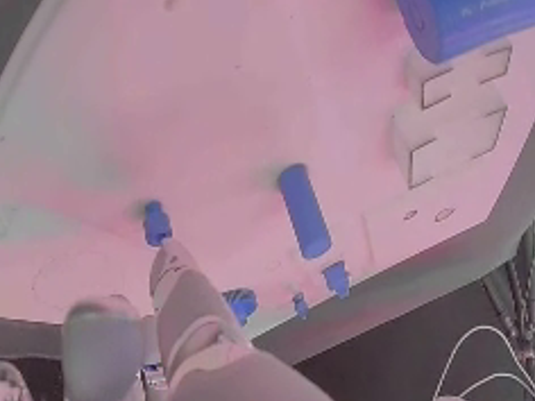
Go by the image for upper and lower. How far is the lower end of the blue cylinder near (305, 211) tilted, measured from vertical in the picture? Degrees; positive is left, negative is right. -21
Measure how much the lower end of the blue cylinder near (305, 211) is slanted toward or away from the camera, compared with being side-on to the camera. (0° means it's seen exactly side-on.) 28° toward
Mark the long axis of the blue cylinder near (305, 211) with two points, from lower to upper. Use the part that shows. (321, 255) and (287, 168)
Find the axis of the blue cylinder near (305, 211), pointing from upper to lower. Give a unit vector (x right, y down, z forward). [0.33, 0.78, -0.53]
